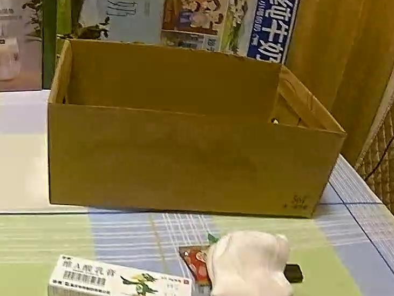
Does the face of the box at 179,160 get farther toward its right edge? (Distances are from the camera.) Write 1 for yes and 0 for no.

1

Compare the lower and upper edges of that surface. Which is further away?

lower

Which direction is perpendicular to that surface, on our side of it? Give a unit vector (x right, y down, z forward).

(0.18, 0.56, -0.81)

